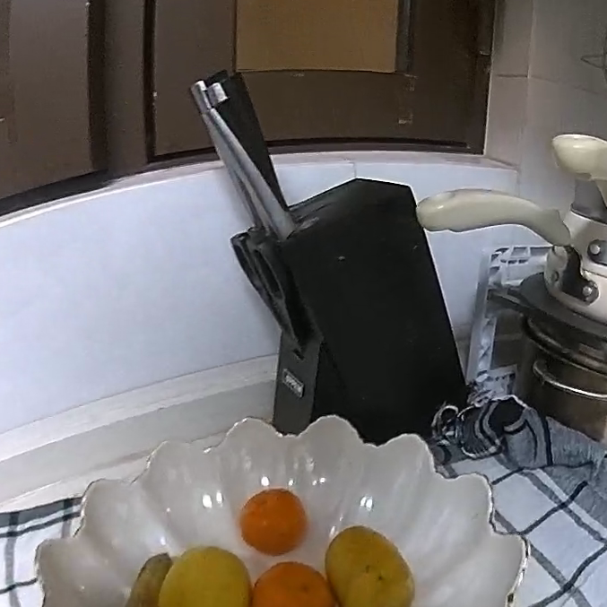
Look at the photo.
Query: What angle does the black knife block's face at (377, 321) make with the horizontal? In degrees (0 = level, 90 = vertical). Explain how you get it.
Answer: Normal (right, down, forward): [0.36, 0.25, -0.90]
Up: [-0.04, -0.95, -0.30]
Result: 90°
